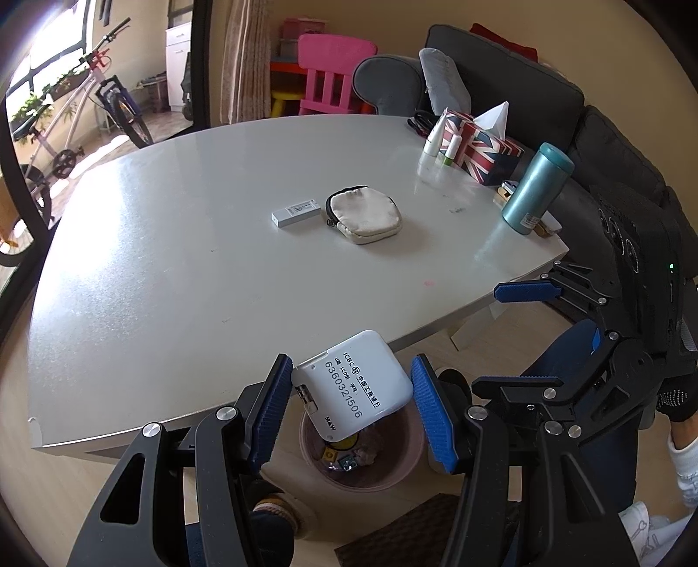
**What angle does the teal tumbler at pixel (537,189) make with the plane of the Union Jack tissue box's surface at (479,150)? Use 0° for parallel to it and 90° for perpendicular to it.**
1°

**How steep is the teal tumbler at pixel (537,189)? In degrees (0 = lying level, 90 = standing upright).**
90°

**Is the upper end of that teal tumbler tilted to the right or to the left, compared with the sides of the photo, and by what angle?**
33° right

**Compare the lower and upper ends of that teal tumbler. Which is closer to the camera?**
upper

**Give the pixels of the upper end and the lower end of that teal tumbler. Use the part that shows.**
(560,150) and (511,227)

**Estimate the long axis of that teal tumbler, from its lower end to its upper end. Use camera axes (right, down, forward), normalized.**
[0.17, -0.59, -0.79]

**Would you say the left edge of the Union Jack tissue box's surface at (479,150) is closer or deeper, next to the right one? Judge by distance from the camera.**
deeper

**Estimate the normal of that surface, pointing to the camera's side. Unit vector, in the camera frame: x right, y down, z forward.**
[-0.86, 0.32, -0.40]

